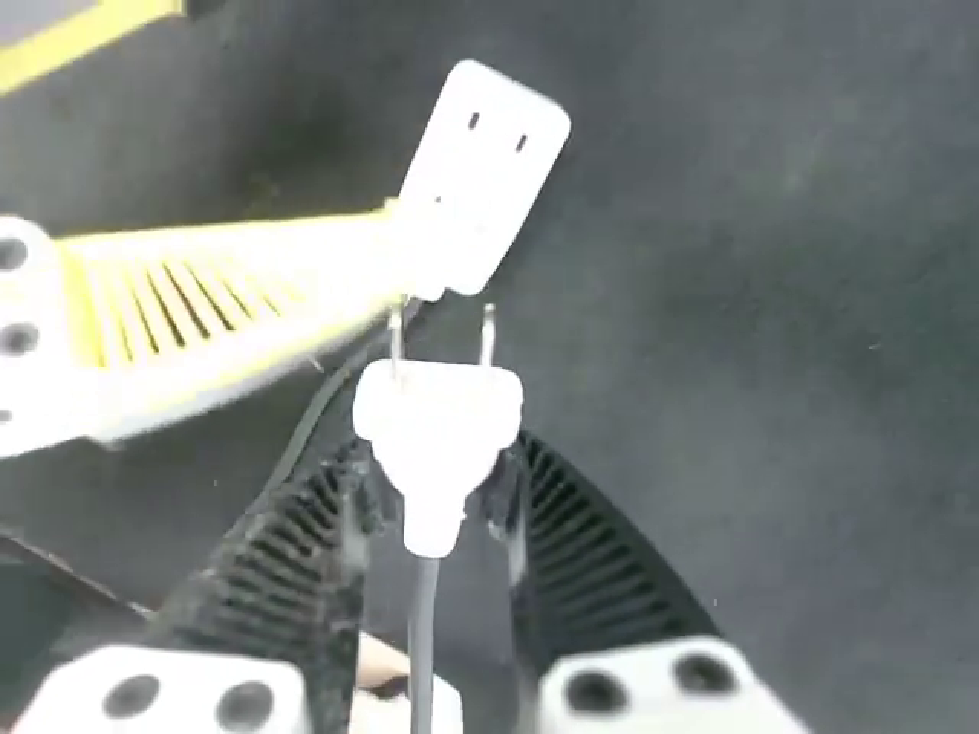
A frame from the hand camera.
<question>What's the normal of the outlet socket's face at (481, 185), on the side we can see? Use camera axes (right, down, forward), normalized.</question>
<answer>x=0.00, y=0.45, z=-0.89</answer>
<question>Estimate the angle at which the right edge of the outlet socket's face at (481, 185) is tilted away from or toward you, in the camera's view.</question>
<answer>0°</answer>
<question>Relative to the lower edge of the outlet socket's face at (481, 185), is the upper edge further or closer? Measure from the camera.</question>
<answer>Closer</answer>
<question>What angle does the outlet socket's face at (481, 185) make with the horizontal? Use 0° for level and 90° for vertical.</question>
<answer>3°</answer>
